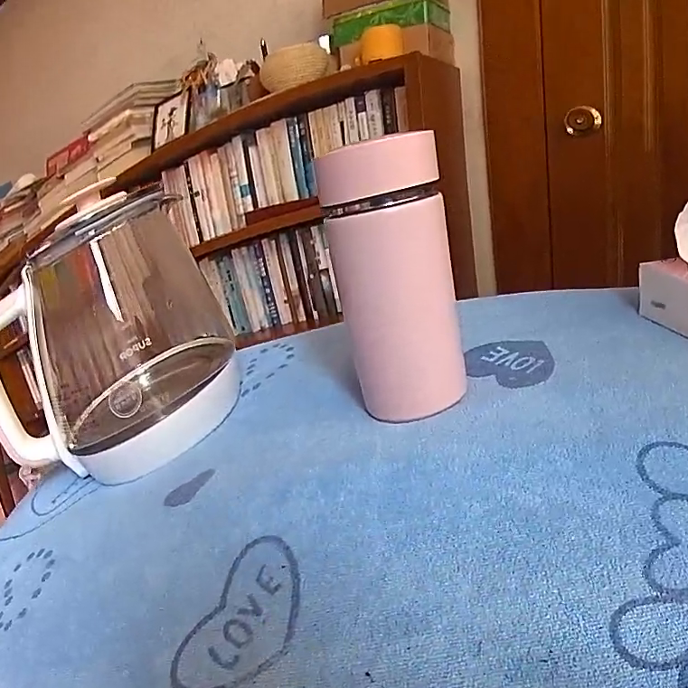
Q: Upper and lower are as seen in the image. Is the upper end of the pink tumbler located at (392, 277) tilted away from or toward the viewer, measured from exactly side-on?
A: Toward
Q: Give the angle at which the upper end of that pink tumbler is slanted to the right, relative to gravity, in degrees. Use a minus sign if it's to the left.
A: 0
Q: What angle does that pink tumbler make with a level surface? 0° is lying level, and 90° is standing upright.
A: 89 degrees
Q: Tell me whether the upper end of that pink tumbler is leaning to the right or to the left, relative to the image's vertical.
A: Left
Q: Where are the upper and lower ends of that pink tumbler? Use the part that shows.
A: (372, 138) and (420, 417)
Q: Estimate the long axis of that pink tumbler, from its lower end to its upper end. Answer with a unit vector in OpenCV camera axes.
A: x=-0.26, y=-0.91, z=-0.33
